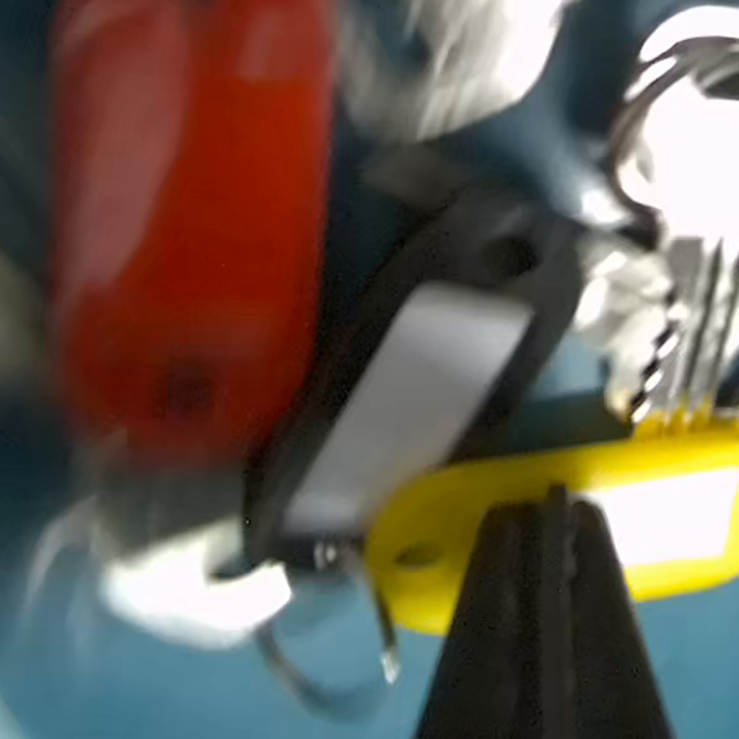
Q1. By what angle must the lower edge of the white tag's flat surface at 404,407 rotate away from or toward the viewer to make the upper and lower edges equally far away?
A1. turn it toward the viewer by 44°

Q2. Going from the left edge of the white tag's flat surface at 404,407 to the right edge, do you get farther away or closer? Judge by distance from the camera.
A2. farther away

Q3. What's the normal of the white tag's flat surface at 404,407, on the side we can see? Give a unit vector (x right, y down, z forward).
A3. [0.13, 0.66, -0.74]

